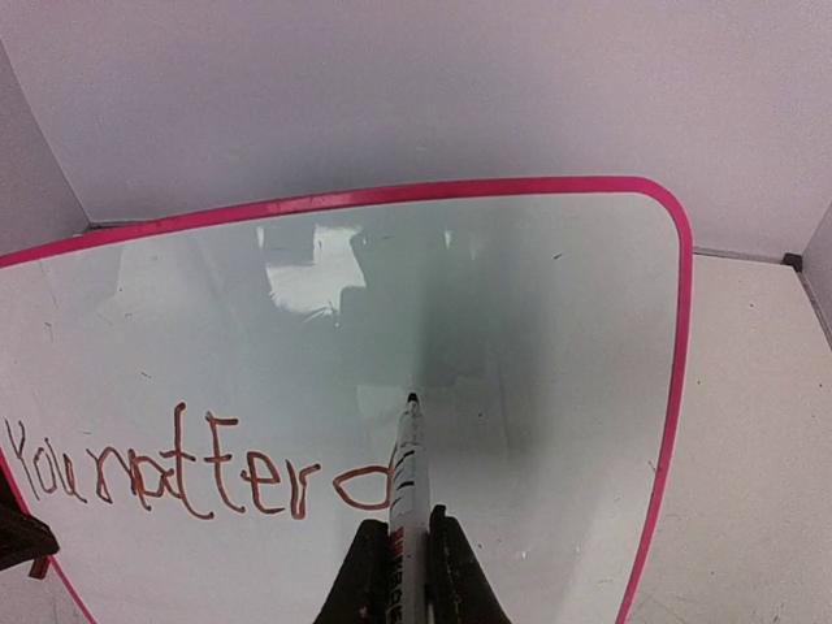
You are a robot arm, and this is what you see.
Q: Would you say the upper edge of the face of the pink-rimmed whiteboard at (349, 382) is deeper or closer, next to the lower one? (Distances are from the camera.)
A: closer
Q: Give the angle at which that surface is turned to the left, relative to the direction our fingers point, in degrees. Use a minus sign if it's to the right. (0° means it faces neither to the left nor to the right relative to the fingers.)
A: 1
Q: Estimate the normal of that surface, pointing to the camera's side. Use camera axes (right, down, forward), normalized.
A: (0.01, 0.24, -0.97)
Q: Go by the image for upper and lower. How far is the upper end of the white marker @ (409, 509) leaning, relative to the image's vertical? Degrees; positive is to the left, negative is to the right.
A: -1
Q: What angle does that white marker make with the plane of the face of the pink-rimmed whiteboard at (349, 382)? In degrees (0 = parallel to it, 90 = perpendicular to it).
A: 85 degrees
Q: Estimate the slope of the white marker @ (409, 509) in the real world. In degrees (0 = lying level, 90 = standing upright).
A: 40 degrees
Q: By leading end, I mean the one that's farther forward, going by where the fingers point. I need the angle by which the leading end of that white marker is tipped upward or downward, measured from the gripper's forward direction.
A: 17 degrees downward
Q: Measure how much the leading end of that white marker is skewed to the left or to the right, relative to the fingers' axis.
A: 1 degree to the right
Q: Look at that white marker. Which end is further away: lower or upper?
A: the upper end
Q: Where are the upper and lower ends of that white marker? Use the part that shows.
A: (410, 394) and (408, 623)
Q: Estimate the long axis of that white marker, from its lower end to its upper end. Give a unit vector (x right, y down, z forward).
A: (-0.01, -0.15, 0.99)
